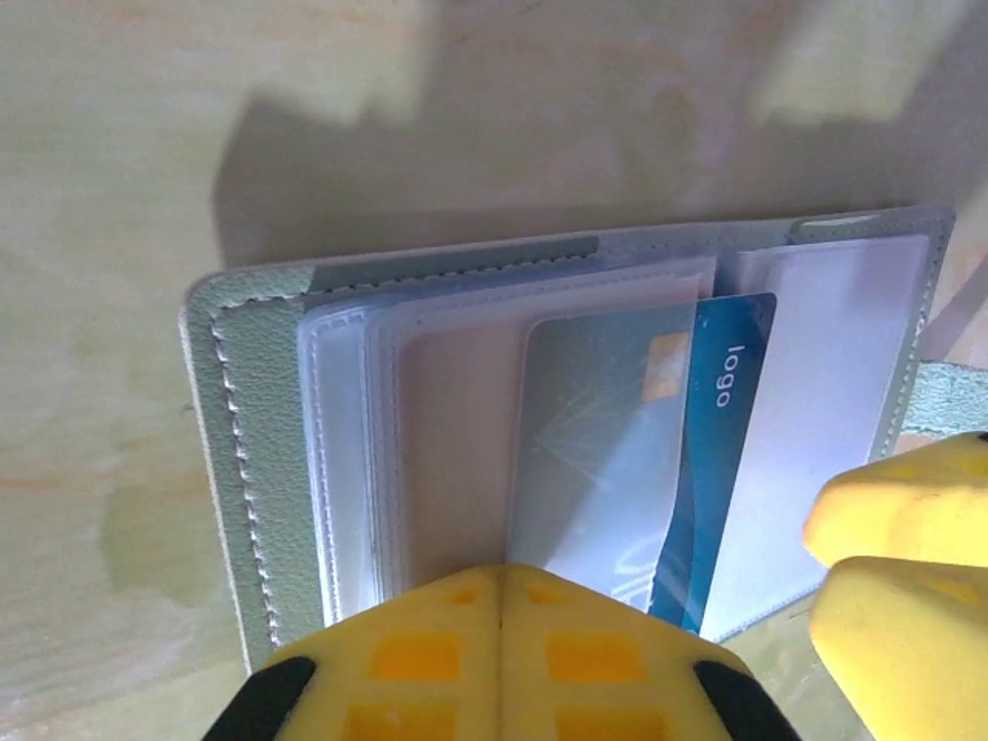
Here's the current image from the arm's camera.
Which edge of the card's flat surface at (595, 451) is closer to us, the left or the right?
left

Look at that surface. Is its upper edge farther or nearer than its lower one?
nearer

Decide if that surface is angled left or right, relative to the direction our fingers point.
right

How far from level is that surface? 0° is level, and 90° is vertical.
1°

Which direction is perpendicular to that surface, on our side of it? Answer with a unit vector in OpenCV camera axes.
(0.50, 0.33, -0.80)

